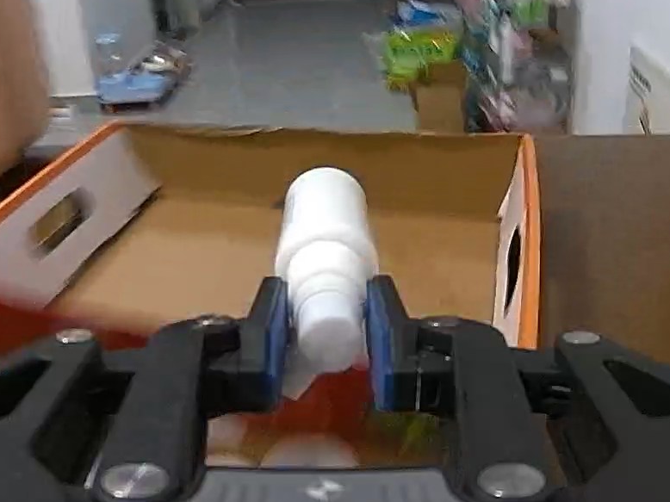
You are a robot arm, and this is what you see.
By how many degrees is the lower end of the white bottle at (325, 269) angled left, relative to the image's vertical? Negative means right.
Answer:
-3
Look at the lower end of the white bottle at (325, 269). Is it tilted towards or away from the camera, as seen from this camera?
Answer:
towards
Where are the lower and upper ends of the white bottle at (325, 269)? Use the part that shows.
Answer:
(331, 371) and (319, 167)
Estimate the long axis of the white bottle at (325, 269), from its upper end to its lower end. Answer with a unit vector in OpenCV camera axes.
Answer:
x=0.05, y=0.62, z=-0.78
